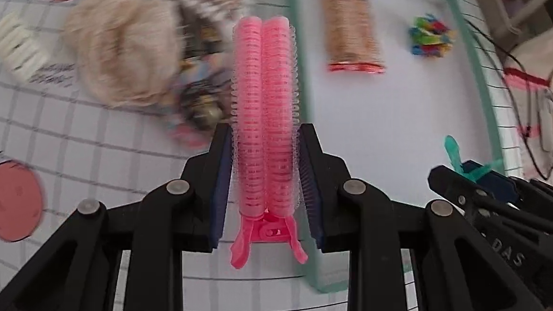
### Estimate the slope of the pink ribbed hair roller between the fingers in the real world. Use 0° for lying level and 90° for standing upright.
15 deg

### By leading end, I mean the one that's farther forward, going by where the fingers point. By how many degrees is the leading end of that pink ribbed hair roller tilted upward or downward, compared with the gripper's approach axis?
Upward by 62 deg

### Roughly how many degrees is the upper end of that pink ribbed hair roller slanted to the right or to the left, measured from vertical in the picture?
To the left by 1 deg

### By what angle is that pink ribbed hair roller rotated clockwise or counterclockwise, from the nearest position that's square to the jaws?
Counterclockwise by 2 deg

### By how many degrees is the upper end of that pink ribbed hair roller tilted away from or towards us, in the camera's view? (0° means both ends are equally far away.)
Towards us by 5 deg

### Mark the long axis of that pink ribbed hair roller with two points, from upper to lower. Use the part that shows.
(261, 17) and (268, 268)

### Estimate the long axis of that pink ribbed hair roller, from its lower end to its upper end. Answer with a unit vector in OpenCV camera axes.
[-0.03, -0.99, -0.12]

